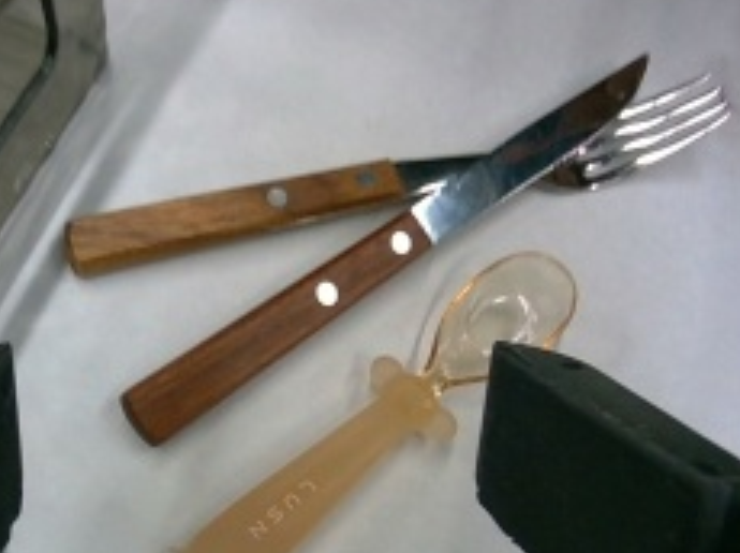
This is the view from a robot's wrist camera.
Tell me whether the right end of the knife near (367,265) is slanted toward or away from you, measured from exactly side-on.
Away.
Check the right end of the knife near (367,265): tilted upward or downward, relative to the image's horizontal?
Up.
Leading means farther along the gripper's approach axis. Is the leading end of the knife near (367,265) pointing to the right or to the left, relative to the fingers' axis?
Right.
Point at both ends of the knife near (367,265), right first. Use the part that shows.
(655,70) and (131,423)
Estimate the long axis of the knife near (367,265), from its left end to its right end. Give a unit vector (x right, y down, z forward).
[0.72, -0.50, 0.49]
